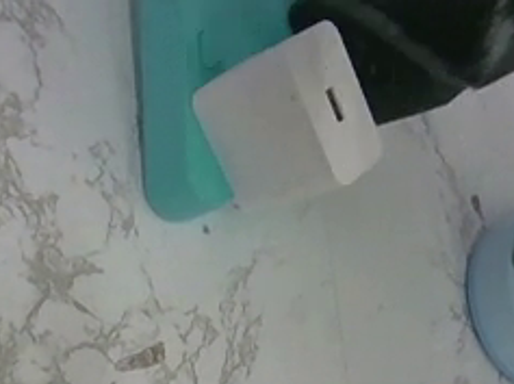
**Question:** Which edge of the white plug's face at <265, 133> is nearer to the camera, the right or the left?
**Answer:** the right edge

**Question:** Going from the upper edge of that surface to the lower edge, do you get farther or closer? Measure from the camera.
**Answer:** farther

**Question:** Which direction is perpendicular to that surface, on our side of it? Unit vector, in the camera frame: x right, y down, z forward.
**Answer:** (-0.58, 0.40, -0.71)

